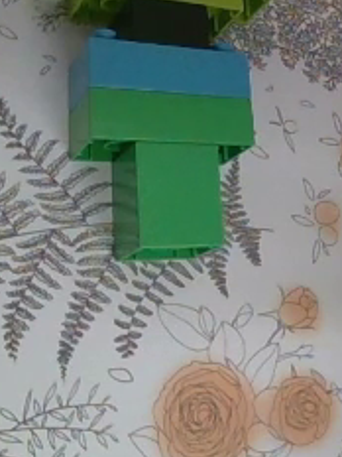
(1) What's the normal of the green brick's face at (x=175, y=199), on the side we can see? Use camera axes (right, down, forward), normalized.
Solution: x=0.34, y=-0.16, z=-0.93
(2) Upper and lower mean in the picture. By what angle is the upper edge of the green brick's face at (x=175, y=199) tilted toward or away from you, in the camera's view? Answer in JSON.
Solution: {"direction": "away", "degrees": 12}
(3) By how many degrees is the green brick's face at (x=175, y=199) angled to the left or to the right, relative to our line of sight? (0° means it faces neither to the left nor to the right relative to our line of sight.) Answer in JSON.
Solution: {"direction": "right", "degrees": 21}
